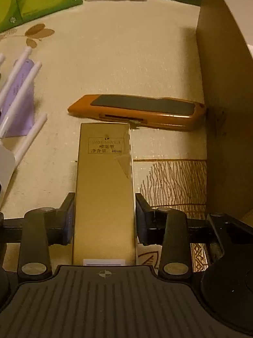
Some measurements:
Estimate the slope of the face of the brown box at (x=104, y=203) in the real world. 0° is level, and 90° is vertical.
3 degrees
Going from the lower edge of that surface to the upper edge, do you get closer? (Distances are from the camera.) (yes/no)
no
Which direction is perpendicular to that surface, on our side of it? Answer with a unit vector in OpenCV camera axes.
[0.08, -0.47, -0.88]
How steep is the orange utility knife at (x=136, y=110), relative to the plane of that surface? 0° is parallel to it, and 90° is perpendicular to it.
4 degrees
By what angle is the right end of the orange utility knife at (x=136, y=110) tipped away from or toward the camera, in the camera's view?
toward the camera by 2 degrees
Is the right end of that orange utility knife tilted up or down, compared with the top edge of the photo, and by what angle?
down by 6 degrees
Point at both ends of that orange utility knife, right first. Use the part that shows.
(x=204, y=118) and (x=68, y=104)
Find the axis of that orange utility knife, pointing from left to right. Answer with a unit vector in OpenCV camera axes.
[0.99, 0.12, -0.05]
